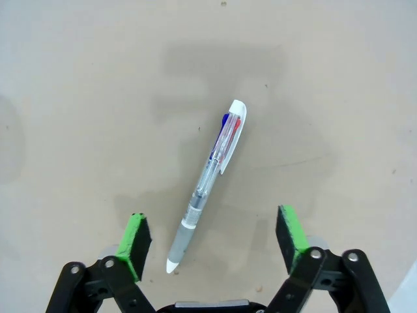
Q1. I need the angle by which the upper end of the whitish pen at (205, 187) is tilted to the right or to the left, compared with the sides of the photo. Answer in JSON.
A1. {"direction": "right", "degrees": 25}

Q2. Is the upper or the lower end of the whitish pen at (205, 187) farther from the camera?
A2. the lower end

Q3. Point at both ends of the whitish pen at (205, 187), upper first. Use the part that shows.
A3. (244, 102) and (166, 271)

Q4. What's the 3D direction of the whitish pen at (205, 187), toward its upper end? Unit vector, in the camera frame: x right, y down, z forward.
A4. (0.40, -0.89, -0.20)

